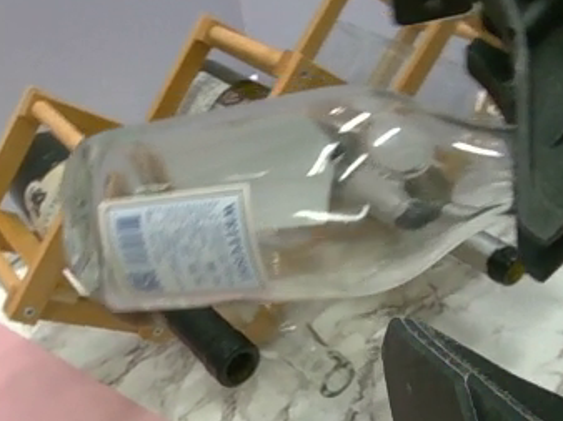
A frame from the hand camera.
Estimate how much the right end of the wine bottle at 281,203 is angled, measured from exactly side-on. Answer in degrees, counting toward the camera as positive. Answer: 6
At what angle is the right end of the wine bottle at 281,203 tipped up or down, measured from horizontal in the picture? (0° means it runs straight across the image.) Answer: Up by 5 deg
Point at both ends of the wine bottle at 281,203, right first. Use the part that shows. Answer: 513,182 and 62,224
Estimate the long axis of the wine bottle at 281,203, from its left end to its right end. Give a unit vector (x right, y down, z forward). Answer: x=0.99, y=-0.09, z=-0.09
